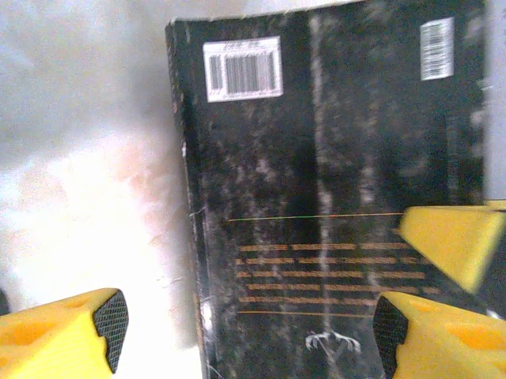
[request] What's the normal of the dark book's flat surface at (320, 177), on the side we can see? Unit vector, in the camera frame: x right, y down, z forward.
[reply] (-0.16, 0.11, -0.98)
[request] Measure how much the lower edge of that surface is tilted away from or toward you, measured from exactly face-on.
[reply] Away by 4°.
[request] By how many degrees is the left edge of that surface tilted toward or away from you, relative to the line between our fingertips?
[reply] Away by 10°.
